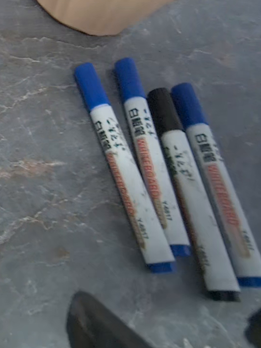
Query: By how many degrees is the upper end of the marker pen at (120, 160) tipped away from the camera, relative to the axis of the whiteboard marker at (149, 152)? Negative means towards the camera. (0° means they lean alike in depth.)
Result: -8
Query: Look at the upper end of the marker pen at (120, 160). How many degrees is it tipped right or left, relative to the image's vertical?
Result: left by 21 degrees
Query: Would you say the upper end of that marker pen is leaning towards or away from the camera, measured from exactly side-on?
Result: away from the camera
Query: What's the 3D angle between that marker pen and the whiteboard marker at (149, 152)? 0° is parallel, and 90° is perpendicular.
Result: 10 degrees
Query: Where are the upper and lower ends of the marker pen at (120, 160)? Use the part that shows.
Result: (82, 64) and (163, 272)
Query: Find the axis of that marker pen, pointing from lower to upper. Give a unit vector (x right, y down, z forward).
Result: x=-0.30, y=-0.94, z=0.18
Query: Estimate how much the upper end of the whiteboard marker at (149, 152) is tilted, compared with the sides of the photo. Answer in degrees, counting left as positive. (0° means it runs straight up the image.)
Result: 16
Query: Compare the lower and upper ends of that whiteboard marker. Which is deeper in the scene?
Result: the upper end
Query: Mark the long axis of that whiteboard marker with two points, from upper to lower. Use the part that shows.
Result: (122, 59) and (179, 256)
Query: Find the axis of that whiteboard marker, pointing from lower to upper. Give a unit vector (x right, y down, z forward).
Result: x=-0.18, y=-0.93, z=0.31
